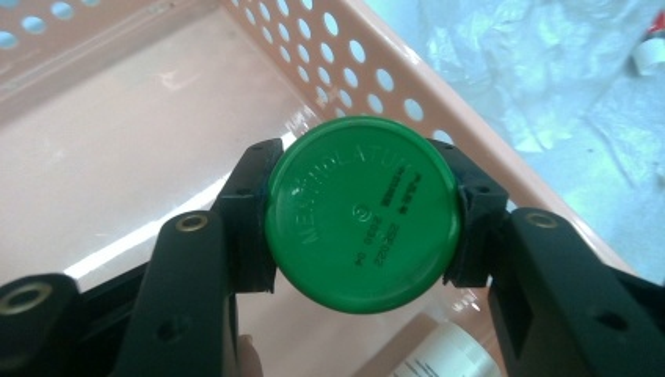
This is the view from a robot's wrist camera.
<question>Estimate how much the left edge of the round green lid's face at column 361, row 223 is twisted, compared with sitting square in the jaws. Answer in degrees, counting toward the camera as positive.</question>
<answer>0</answer>
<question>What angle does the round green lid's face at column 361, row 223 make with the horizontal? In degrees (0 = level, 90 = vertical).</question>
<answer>10°</answer>
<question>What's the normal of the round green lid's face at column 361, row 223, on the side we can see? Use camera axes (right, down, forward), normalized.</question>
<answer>(-0.01, -0.09, -1.00)</answer>
